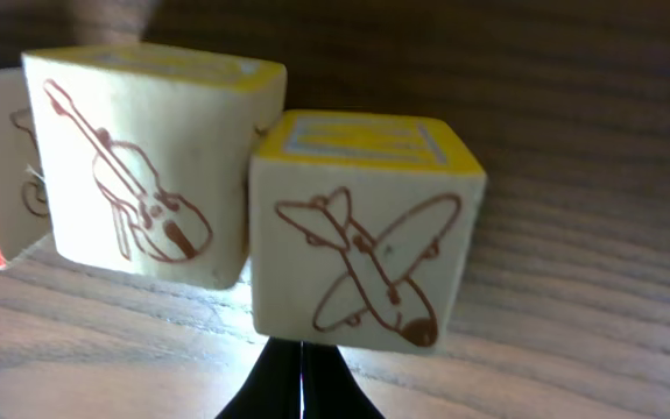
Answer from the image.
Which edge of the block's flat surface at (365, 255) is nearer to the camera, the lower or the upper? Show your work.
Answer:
Normal (right, down, forward): [-0.01, 0.42, -0.91]
Result: upper
